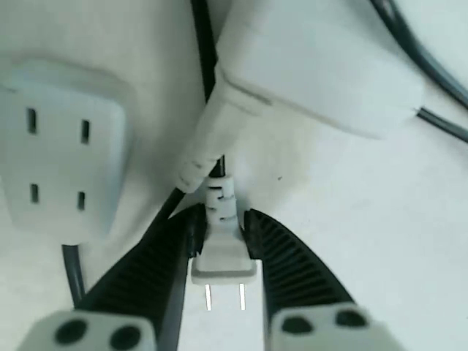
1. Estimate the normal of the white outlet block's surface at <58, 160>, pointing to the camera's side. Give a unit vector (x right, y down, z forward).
(0.12, 0.46, -0.88)
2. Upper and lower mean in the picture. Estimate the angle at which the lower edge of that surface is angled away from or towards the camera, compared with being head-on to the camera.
27 degrees away
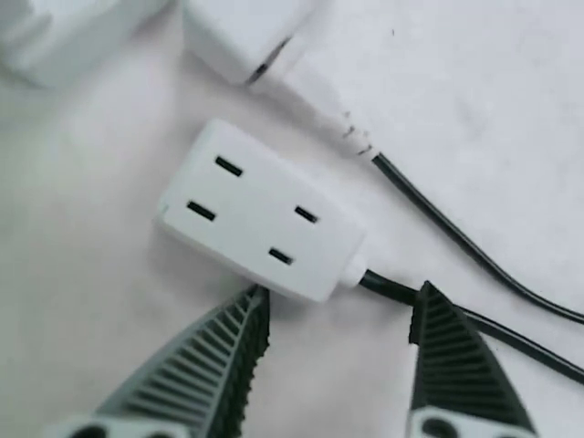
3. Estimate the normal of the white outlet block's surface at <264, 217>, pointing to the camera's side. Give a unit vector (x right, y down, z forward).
(0.11, 0.03, -0.99)
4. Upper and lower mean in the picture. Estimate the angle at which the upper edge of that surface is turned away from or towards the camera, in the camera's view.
2 degrees towards
